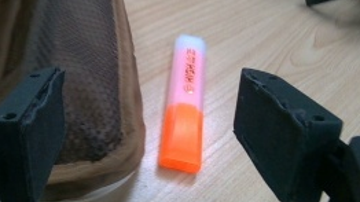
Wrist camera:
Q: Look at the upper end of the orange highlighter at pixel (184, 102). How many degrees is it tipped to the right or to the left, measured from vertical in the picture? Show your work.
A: Ends: upper (190, 35); lower (179, 170)
Result: 5° right
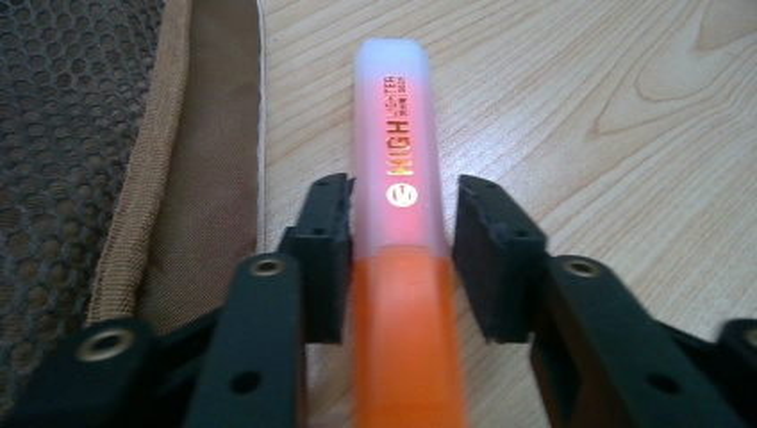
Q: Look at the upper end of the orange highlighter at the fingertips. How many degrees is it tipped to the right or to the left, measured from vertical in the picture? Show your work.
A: Ends: upper (395, 38); lower (409, 427)
Result: 2° left
